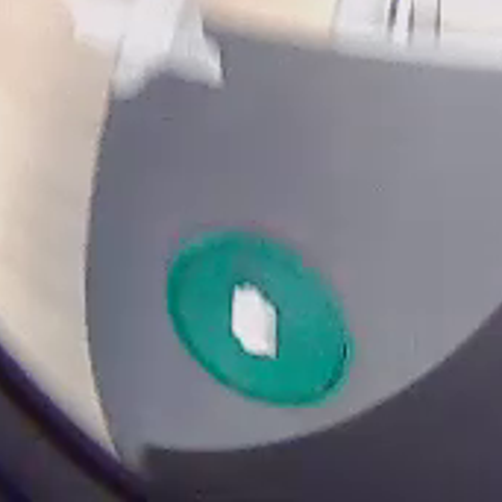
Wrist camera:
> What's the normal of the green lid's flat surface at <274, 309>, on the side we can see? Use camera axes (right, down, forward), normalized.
x=-0.32, y=-0.28, z=-0.91
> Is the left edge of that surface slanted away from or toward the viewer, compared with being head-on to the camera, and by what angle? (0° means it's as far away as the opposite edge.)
18° away.
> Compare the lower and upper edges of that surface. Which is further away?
Upper.
